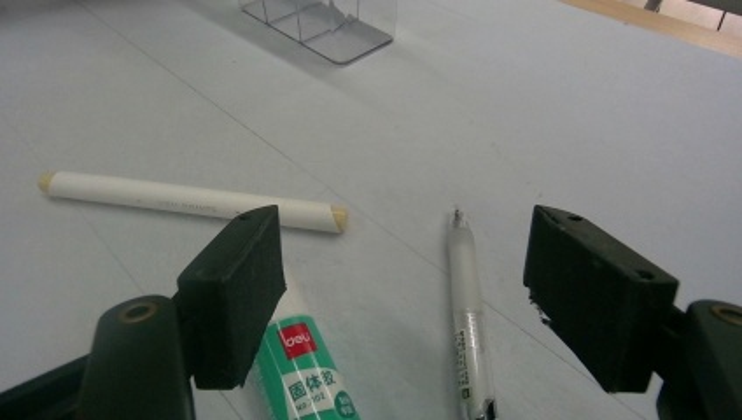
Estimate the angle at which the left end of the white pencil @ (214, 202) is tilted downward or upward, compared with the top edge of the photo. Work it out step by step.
Ends: left (39, 182); right (348, 217)
Result: 6° up.

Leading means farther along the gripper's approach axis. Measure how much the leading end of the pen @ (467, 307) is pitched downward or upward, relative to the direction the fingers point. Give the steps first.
Ends: upper (456, 209); lower (478, 419)
Axis, lower to upper (right, down, forward): [0.07, -0.74, 0.67]
Fingers: [-0.01, -0.30, 0.96]
Result: 31° up.

